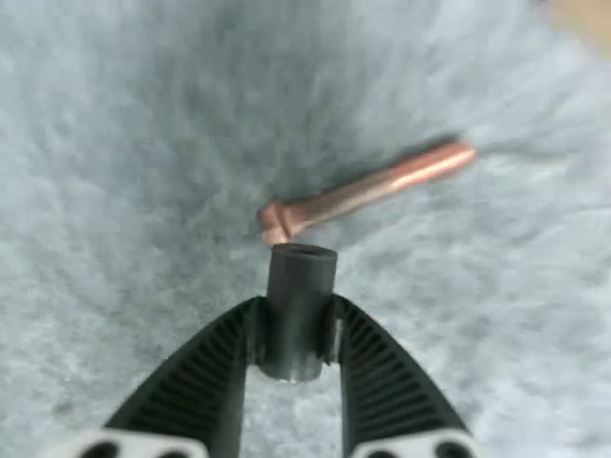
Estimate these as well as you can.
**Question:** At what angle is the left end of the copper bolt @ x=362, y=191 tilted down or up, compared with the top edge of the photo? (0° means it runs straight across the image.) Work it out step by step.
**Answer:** Ends: left x=259, y=232; right x=473, y=146
Result: Down by 22 degrees

